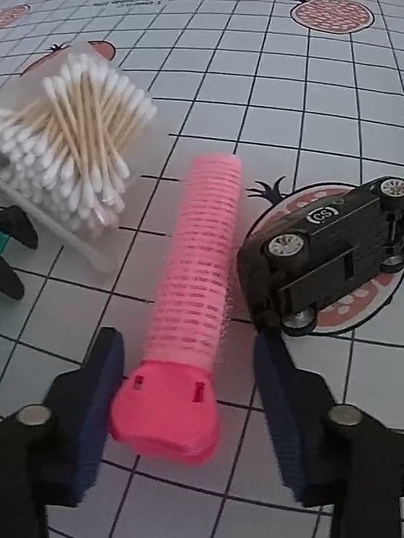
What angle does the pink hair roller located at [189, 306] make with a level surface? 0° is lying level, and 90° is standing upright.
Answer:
8°
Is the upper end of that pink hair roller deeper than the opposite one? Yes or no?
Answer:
yes
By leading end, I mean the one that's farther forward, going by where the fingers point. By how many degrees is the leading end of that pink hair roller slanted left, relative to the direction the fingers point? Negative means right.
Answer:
-12
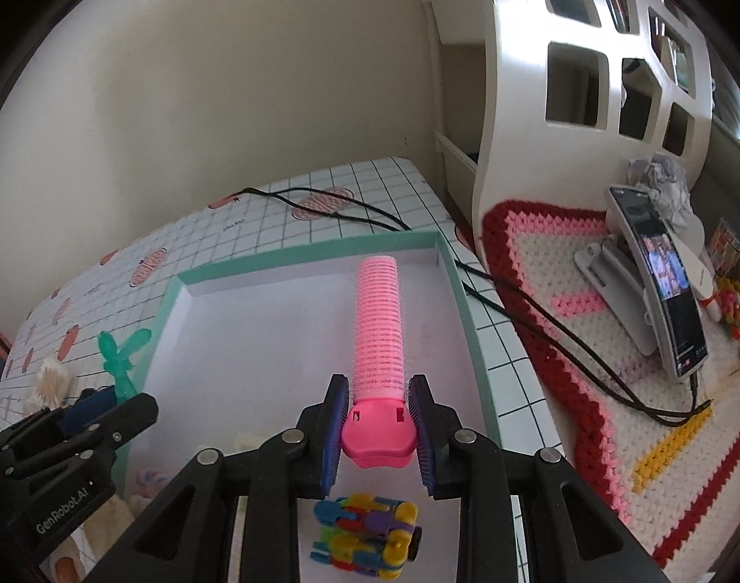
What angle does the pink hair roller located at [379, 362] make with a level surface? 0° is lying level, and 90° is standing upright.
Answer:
0°
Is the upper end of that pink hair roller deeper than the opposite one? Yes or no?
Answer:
yes
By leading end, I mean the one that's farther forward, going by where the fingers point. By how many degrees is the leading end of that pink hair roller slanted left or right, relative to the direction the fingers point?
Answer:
0°
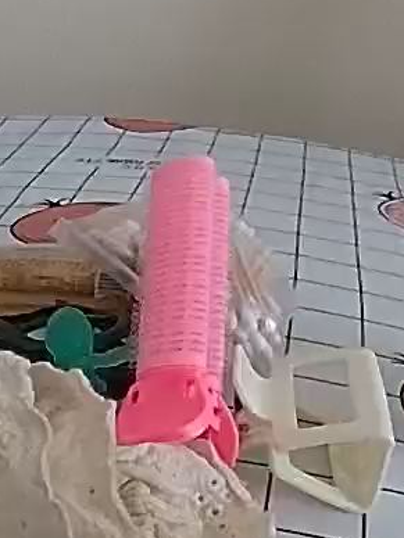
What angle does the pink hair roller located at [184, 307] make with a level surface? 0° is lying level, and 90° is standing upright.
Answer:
29°
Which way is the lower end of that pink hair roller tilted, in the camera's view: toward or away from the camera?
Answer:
toward
